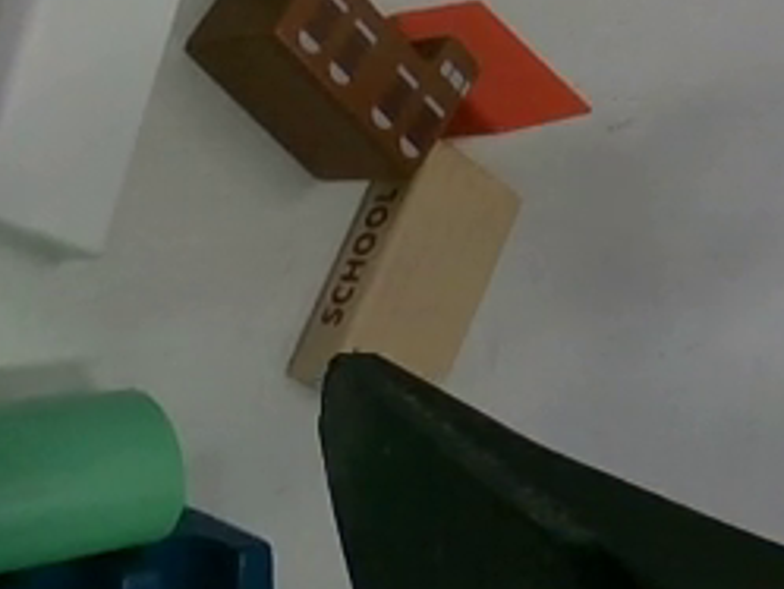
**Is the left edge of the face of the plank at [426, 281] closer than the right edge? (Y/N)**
Y

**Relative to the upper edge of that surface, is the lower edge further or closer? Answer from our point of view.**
Further

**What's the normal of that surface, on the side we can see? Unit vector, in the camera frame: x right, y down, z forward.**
(0.75, 0.23, -0.62)

